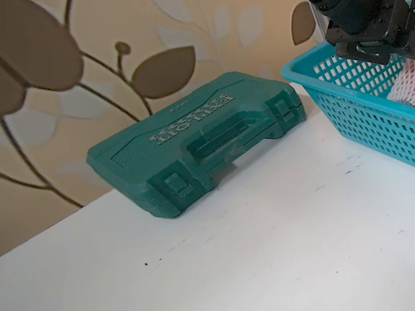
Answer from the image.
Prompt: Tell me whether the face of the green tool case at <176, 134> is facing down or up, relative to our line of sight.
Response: up

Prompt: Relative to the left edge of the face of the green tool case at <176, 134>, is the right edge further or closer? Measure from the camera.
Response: closer

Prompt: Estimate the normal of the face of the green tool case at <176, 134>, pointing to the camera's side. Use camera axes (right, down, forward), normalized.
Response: [-0.51, -0.75, -0.41]

